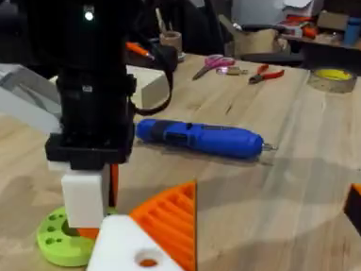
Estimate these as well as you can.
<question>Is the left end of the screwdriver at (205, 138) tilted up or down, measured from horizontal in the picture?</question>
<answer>up</answer>
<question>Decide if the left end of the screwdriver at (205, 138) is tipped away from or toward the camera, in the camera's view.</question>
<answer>away from the camera</answer>
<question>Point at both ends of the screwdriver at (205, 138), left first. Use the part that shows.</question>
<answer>(136, 128) and (276, 149)</answer>
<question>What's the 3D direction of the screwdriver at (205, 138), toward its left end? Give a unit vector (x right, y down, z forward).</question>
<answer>[-0.94, -0.14, 0.32]</answer>
